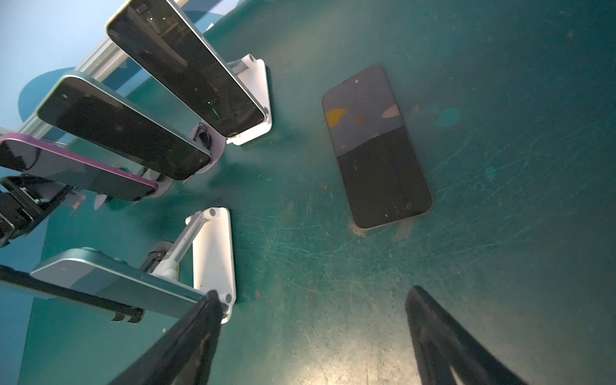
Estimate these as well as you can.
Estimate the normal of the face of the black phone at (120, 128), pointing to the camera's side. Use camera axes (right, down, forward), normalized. (0.19, 0.84, -0.51)
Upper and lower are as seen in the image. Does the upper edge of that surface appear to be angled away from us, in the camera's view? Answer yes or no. No
